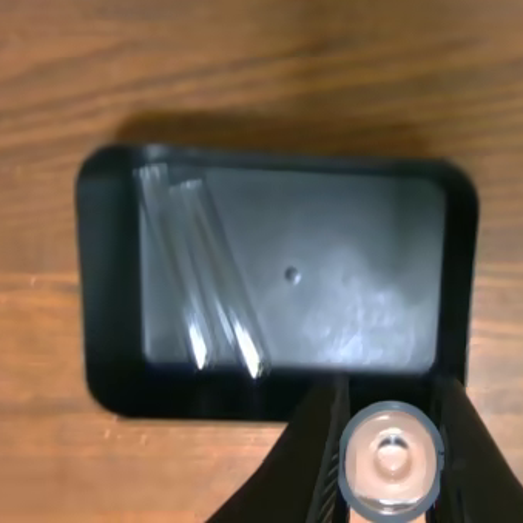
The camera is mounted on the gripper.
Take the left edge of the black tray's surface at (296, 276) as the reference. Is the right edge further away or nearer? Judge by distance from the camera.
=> nearer
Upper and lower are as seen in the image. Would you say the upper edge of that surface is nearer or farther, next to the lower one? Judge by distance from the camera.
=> nearer
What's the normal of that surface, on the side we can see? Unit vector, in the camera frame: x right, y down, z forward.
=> (-0.21, 0.15, -0.97)
